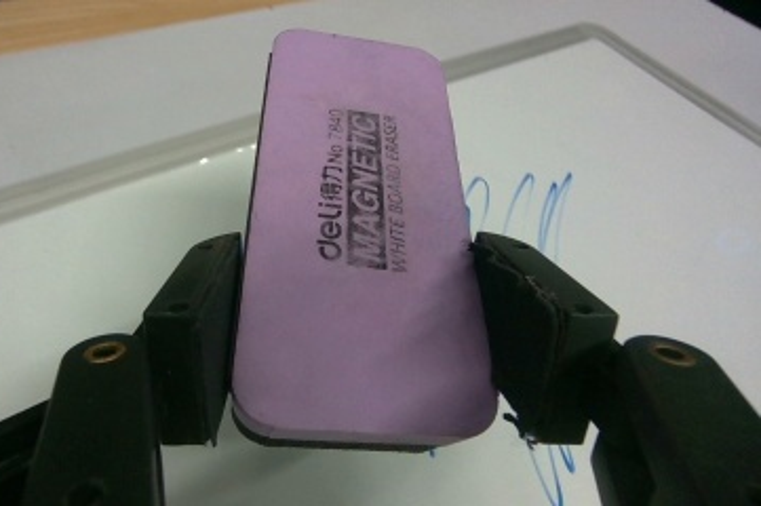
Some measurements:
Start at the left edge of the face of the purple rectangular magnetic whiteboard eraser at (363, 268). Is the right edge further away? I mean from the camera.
Yep

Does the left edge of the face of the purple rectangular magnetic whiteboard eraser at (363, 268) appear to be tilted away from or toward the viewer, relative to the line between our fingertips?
Toward the viewer

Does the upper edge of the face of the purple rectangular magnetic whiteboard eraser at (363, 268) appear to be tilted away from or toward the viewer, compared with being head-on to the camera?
Away from the viewer

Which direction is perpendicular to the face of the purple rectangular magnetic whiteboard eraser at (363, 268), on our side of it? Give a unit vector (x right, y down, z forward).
(0.27, -0.47, -0.84)

